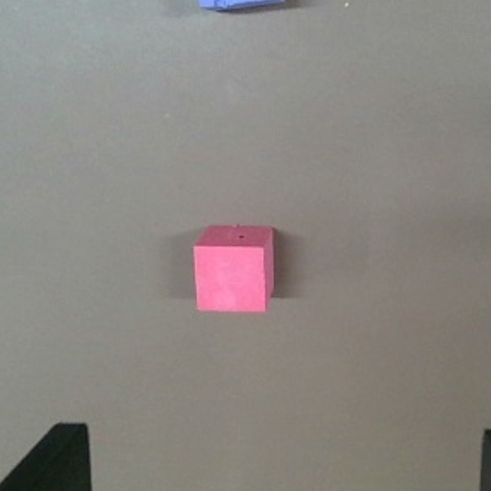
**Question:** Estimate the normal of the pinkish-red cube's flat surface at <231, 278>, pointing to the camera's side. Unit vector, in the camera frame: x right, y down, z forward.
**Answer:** (-0.17, 0.32, -0.93)

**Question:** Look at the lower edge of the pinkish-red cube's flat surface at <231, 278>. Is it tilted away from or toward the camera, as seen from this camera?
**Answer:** away from the camera

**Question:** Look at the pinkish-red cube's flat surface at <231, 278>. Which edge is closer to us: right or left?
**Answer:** the right edge

